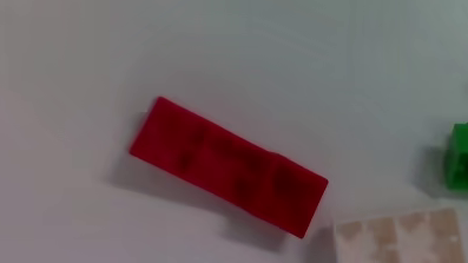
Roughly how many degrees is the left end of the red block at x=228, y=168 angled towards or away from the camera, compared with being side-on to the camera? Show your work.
Ends: left x=141, y=123; right x=315, y=213
Axis, right to left (right, down, forward): x=-0.88, y=-0.46, z=0.06
Result: 3° away
